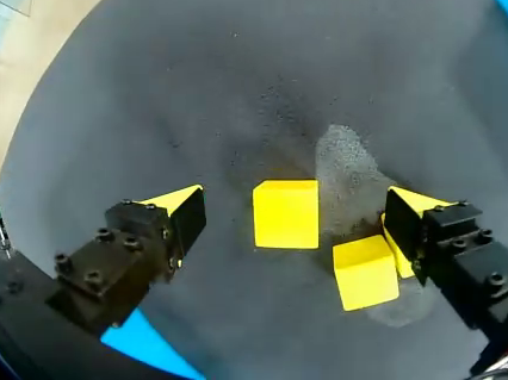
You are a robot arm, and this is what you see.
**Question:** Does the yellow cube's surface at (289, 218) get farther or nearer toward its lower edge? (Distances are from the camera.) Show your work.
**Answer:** Normal (right, down, forward): x=-0.19, y=0.17, z=-0.97
Result: Farther.

